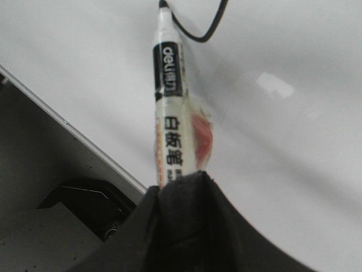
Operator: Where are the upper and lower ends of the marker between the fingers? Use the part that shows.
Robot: <163, 0> and <179, 186>
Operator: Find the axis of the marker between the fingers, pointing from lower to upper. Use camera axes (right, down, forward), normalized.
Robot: (-0.09, -0.93, 0.35)
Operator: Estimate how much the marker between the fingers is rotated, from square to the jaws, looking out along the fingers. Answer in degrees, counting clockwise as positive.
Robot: -5
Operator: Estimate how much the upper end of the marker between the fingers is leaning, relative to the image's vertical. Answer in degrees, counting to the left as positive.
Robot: 5
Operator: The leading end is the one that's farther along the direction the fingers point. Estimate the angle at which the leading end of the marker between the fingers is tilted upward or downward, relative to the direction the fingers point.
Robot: 47° upward.
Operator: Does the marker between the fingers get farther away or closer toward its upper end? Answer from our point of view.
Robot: Farther away.
